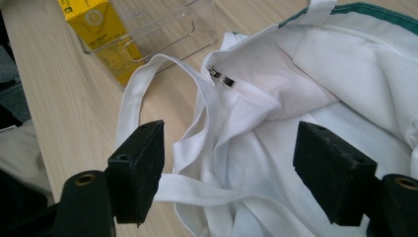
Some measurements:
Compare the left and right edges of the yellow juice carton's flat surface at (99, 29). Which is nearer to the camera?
left
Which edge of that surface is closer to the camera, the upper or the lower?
upper
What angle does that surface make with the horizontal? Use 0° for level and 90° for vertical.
87°
